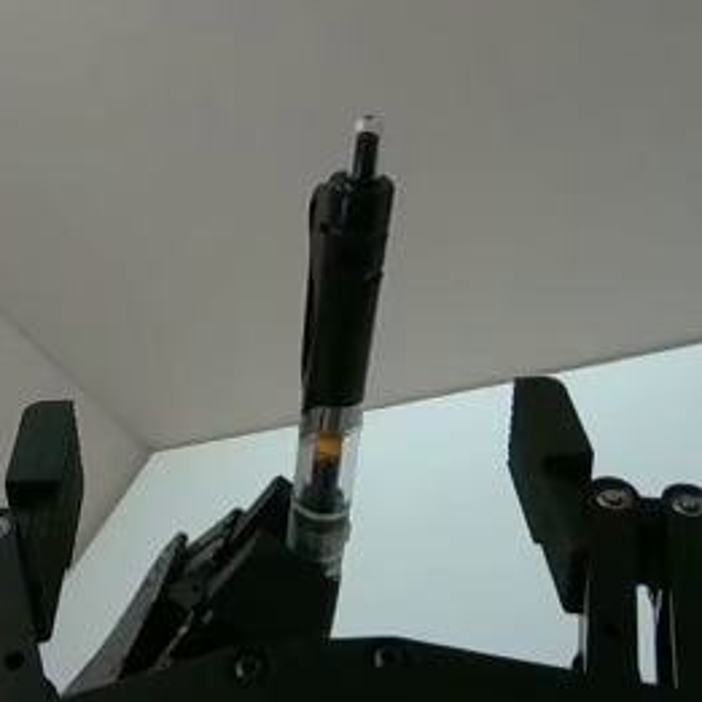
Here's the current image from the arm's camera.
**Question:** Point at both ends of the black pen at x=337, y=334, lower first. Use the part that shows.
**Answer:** x=310, y=571 and x=362, y=115

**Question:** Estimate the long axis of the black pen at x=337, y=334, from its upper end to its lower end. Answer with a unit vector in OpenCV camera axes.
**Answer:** [-0.11, 0.86, 0.49]

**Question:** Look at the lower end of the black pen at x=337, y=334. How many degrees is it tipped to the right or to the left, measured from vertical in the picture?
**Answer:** 7 degrees left

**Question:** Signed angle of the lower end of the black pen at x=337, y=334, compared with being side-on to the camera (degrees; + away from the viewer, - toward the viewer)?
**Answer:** 30

